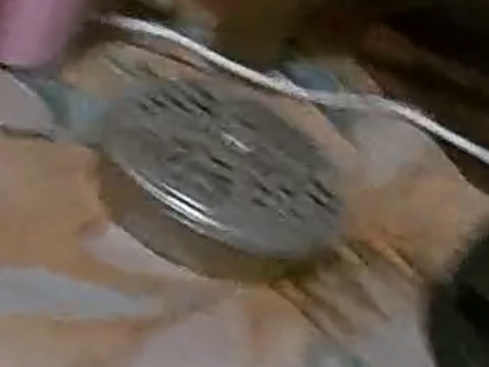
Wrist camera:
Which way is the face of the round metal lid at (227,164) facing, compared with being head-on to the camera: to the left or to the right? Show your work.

Normal (right, down, forward): x=0.39, y=-0.72, z=-0.57
Result: To the right

